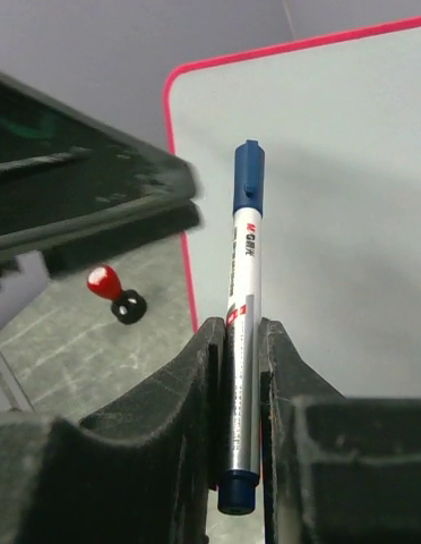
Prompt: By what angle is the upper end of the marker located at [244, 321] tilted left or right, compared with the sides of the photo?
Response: Right by 1 degree

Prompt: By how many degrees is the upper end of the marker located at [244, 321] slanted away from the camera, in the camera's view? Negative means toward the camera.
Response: 44

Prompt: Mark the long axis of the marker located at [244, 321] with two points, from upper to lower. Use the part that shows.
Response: [248, 140] and [239, 515]

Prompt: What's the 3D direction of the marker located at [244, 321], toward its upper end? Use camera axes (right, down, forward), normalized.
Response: (0.07, -0.72, 0.69)

